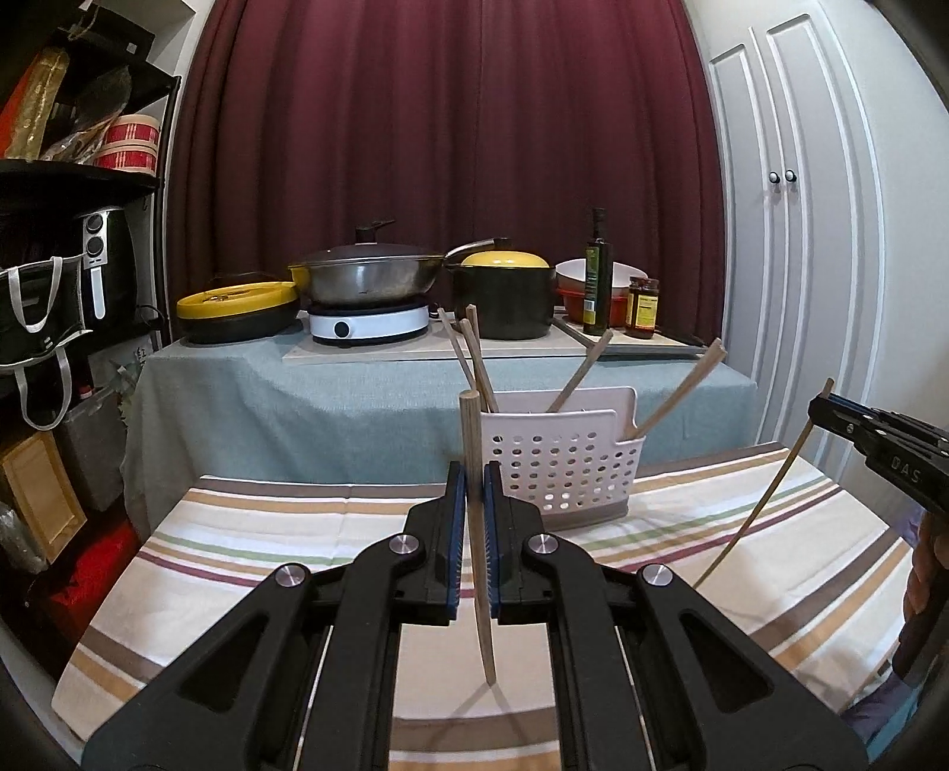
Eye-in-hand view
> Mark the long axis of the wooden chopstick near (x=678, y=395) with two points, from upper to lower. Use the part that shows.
(x=724, y=344) and (x=629, y=443)
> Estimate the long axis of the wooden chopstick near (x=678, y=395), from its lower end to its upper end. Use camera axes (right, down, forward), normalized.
[0.46, -0.69, -0.56]
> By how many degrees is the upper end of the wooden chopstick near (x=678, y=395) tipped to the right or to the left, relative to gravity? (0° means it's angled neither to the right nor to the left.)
34° to the right.
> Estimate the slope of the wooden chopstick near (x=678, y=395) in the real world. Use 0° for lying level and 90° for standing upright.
56°.
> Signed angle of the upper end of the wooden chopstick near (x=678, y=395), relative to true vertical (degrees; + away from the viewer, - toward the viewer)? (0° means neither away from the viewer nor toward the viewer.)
0
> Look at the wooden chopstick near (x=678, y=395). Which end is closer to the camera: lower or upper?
The upper end.
